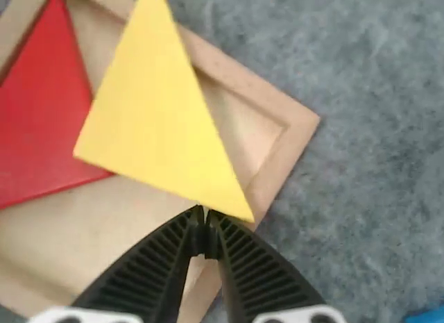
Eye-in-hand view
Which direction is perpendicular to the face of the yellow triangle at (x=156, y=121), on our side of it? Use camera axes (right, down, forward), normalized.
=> [0.08, 0.05, -1.00]
